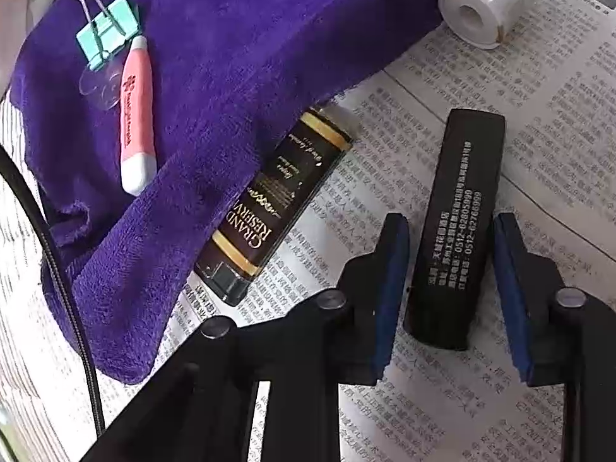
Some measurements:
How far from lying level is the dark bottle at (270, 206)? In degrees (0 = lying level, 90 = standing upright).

1 degree

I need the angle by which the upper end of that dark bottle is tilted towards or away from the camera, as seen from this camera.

Towards the camera by 6 degrees

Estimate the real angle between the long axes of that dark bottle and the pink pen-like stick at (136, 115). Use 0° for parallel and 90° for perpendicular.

59 degrees

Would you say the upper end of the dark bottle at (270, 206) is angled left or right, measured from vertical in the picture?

Right

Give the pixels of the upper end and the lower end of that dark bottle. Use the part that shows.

(335, 122) and (210, 291)

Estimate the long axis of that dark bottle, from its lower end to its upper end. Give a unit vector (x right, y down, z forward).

x=0.60, y=-0.80, z=-0.08

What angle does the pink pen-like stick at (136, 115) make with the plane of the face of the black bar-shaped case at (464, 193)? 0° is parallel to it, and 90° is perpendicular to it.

1 degree

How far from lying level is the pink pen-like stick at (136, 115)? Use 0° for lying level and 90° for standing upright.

3 degrees

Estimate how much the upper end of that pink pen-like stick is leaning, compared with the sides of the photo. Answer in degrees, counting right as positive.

-1

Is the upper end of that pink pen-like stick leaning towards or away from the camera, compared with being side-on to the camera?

Away from the camera

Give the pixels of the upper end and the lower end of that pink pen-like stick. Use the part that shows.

(139, 35) and (141, 196)

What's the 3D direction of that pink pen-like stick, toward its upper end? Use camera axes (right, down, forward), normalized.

x=-0.31, y=-0.91, z=0.28

